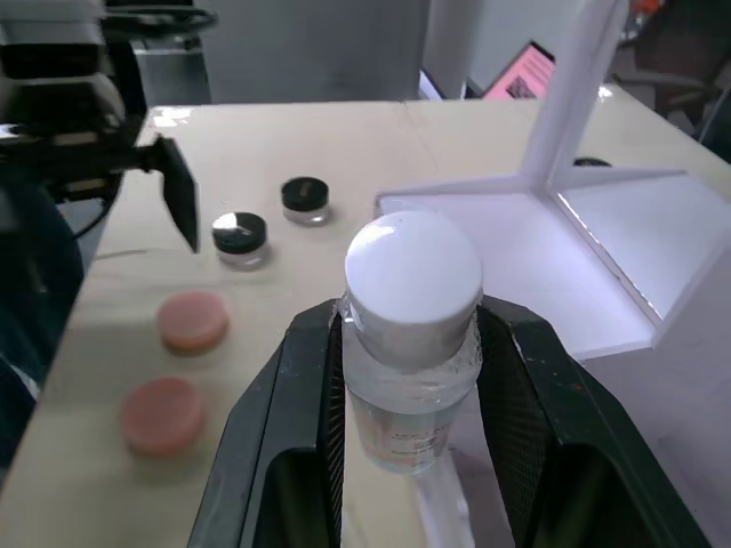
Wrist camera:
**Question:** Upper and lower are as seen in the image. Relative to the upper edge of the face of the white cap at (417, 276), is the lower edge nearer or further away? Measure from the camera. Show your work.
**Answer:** Normal (right, down, forward): (-0.02, -0.55, -0.83)
Result: nearer

